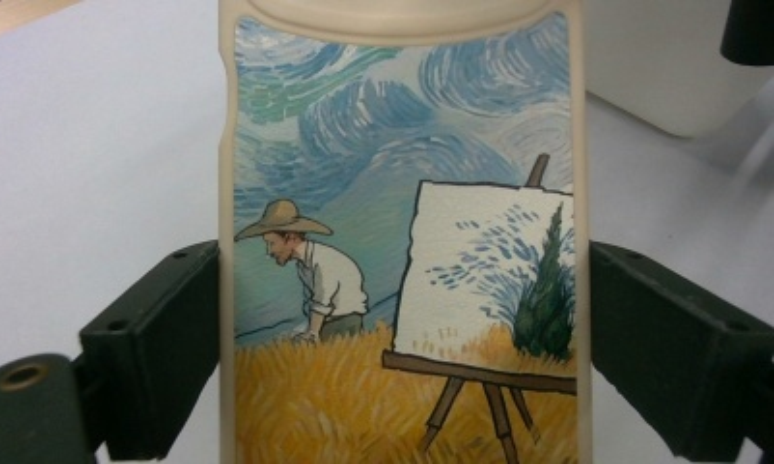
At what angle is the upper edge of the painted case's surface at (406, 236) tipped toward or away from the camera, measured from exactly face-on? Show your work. Normal (right, down, forward): x=0.04, y=-0.03, z=-1.00
Result: 1 degree away
